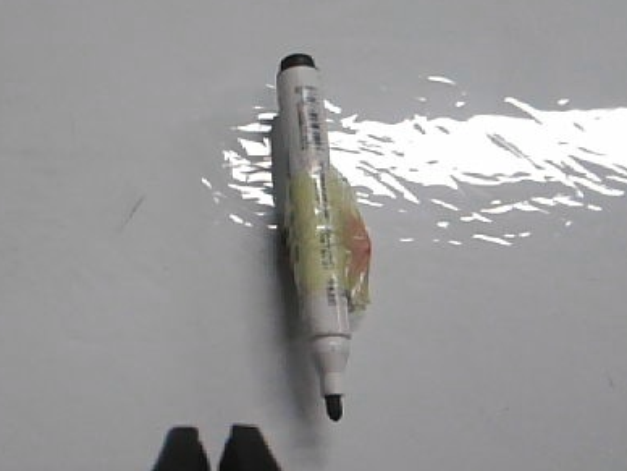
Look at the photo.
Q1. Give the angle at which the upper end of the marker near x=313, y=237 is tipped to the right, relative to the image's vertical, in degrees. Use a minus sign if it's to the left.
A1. -7

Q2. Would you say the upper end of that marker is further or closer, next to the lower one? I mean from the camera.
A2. further

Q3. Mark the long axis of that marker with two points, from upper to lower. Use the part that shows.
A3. x=290, y=54 and x=337, y=419

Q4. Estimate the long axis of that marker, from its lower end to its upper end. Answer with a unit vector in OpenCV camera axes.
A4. [-0.12, -0.93, 0.36]

